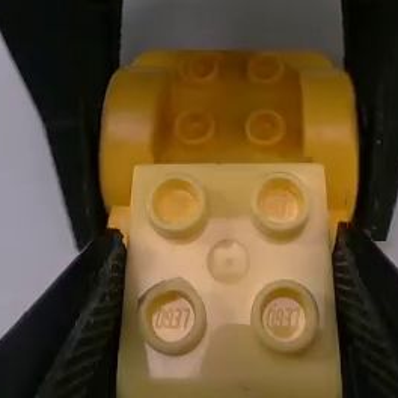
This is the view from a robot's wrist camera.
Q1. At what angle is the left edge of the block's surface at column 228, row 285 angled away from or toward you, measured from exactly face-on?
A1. 0°

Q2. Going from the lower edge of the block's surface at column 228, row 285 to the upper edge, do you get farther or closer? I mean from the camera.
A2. Farther

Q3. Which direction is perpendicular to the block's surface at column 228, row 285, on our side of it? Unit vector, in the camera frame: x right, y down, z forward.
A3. [-0.05, -0.29, -0.96]

